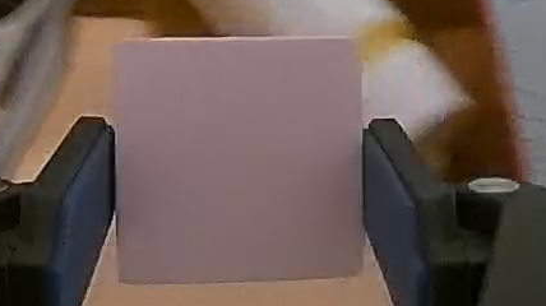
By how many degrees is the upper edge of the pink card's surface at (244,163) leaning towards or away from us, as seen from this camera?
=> 3° towards us
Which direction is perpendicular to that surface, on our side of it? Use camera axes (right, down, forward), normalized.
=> x=0.02, y=0.05, z=-1.00
